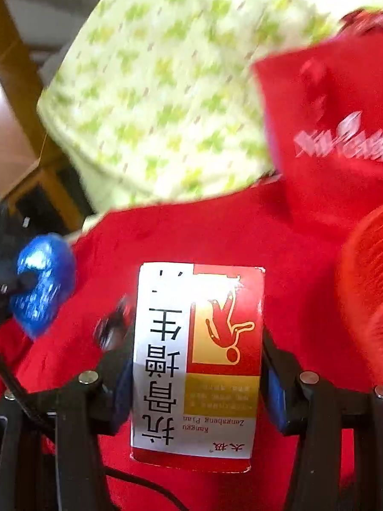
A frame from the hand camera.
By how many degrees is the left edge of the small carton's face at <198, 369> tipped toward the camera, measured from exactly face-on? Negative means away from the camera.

-6

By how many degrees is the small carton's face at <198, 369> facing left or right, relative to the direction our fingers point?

left by 7°

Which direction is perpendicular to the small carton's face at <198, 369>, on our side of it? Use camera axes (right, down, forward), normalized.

[-0.13, -0.21, -0.97]

